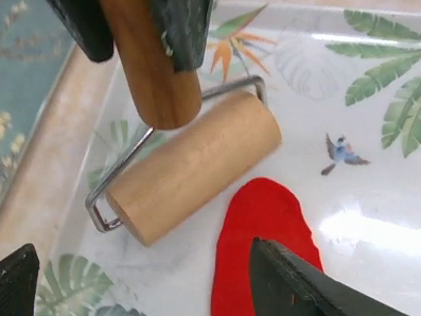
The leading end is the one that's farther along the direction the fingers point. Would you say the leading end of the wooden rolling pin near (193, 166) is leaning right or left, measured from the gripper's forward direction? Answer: Right.
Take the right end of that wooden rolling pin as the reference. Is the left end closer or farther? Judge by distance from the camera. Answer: Closer.
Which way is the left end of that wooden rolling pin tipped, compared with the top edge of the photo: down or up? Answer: Down.
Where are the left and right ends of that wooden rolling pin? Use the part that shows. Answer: (121, 221) and (268, 108)
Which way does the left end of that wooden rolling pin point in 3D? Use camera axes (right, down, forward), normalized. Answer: (-0.77, 0.59, -0.24)
